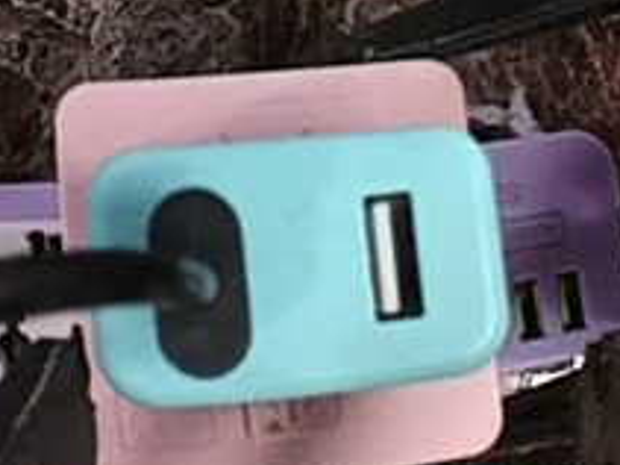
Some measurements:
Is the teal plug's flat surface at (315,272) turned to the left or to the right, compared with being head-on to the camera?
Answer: right
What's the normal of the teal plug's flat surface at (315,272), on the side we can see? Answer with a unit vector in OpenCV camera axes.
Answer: (0.14, -0.01, -0.99)
